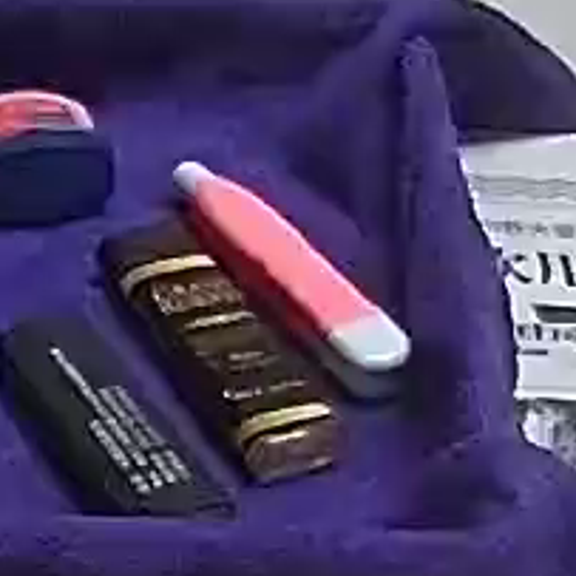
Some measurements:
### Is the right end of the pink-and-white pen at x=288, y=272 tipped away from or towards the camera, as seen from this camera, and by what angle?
towards by 43 deg

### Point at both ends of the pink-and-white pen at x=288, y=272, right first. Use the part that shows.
x=400, y=379 and x=175, y=168

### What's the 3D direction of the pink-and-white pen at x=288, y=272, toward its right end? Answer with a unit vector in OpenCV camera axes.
x=0.54, y=0.51, z=-0.67

